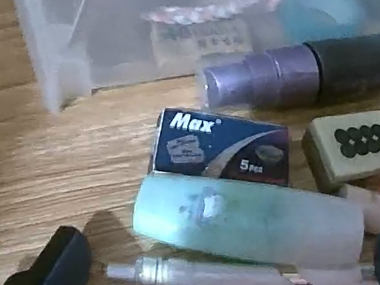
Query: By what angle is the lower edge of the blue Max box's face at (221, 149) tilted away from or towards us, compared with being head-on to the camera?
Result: Towards by 29 deg.
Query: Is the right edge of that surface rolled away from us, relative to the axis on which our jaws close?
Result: Yes.
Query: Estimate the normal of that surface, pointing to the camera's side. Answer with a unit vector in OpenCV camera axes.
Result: (0.07, -0.50, -0.86)
